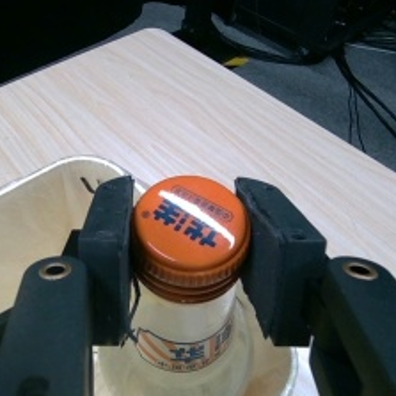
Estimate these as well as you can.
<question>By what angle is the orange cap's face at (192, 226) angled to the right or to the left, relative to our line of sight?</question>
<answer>to the right by 8 deg</answer>
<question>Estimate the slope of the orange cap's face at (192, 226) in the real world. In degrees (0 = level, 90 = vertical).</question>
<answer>2 deg</answer>
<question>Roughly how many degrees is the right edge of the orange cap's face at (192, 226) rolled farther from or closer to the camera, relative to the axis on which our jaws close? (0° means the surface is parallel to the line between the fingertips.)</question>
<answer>farther from the camera by 1 deg</answer>
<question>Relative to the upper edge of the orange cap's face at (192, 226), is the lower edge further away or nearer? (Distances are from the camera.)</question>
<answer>nearer</answer>
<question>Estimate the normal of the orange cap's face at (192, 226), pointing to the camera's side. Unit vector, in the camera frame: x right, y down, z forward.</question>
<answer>(0.12, -0.63, -0.77)</answer>
